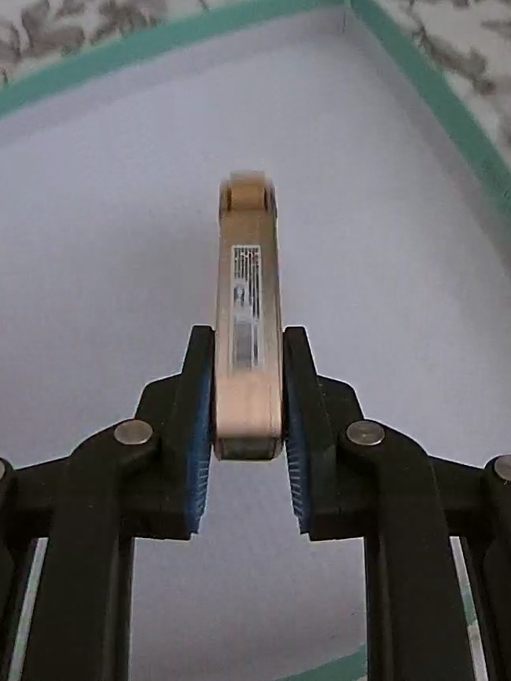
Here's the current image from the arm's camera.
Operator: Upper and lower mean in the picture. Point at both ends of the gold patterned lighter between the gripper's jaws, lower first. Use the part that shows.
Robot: x=247, y=461 and x=250, y=172
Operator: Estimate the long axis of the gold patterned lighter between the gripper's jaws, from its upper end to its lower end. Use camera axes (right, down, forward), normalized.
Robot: [0.00, 0.89, -0.45]
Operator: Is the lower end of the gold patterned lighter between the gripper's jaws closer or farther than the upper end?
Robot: Closer
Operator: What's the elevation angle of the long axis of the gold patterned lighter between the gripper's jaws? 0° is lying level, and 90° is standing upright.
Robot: 15°
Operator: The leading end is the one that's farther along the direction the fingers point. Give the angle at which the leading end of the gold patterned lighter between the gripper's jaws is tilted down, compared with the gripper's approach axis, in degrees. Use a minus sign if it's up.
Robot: -33
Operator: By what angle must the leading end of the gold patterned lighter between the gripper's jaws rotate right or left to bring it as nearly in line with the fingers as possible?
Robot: Turn it left by 1°
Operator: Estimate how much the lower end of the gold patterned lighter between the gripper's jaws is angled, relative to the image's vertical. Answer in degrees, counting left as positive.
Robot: 1
